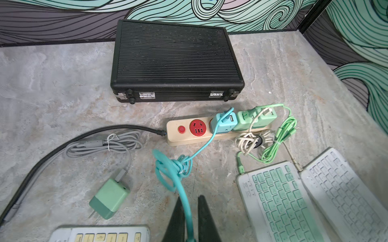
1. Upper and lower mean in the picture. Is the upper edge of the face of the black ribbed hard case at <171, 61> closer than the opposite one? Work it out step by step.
Normal (right, down, forward): x=0.17, y=-0.42, z=-0.89
Result: nope
